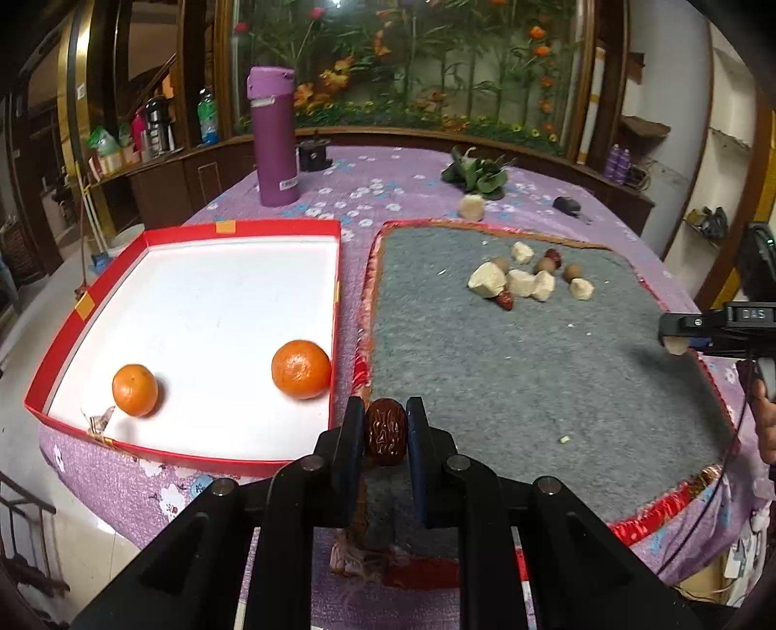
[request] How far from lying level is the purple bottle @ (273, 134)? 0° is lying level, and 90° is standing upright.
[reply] 90°
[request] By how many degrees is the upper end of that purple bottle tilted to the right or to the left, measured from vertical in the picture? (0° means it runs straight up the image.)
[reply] 2° to the left
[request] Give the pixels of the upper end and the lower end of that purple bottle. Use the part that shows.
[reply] (273, 64) and (278, 206)
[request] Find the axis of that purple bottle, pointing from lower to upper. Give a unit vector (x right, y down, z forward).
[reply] x=0.09, y=-0.74, z=-0.67
